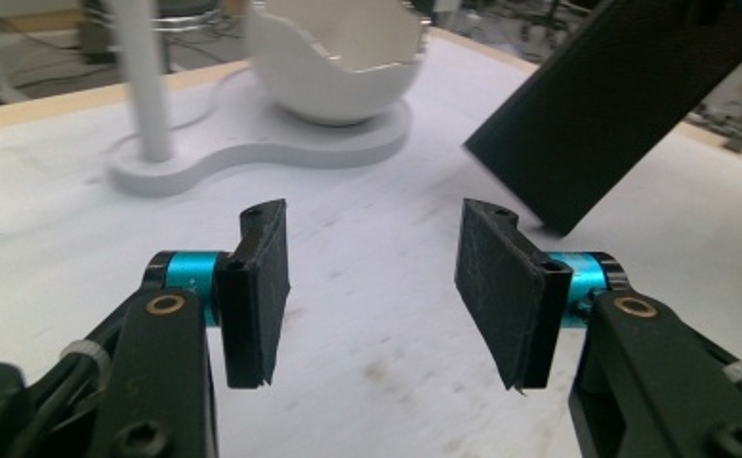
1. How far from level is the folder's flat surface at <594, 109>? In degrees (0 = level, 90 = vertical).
71 degrees
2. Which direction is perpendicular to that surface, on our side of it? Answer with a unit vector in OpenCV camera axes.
[-0.17, 0.32, -0.93]
